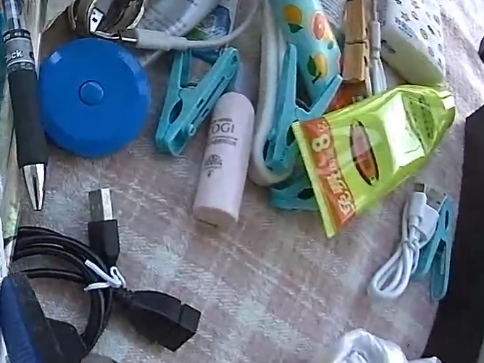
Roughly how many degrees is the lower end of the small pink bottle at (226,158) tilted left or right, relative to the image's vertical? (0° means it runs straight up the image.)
left by 11°
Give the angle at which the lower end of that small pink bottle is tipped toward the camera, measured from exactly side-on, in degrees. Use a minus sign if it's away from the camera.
25
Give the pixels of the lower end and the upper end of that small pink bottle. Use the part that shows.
(211,225) and (237,90)
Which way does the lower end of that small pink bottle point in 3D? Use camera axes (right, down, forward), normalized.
[-0.19, 0.90, -0.39]
